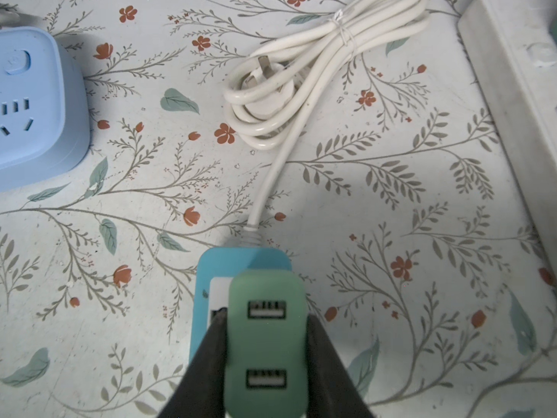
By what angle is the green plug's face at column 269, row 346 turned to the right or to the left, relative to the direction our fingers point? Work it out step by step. Normal (right, down, forward): (0.03, -0.19, -0.98)
Fingers: (-0.05, -0.53, 0.85)
Result: Left by 2°
